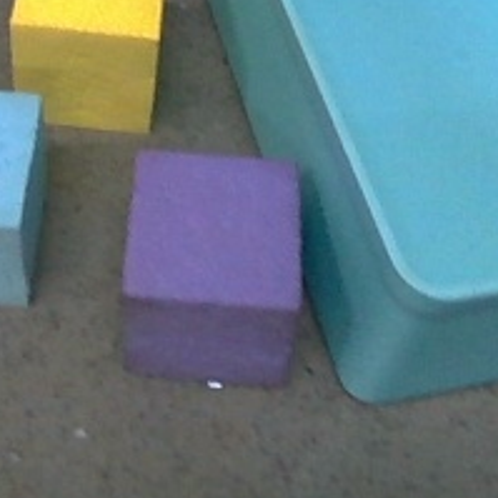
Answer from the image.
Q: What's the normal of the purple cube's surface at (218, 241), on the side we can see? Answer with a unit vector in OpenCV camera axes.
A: [0.10, -0.51, -0.86]
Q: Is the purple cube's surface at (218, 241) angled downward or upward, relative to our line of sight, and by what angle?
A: 31 degrees upward.
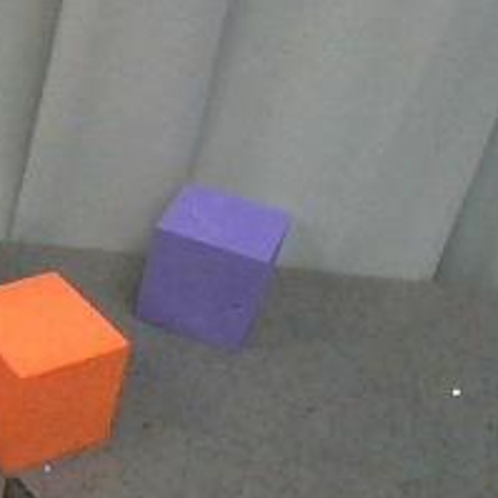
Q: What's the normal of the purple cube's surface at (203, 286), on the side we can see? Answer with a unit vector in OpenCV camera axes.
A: [-0.25, 0.45, -0.86]
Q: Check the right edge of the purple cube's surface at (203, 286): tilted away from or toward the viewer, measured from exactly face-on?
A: Toward the viewer.
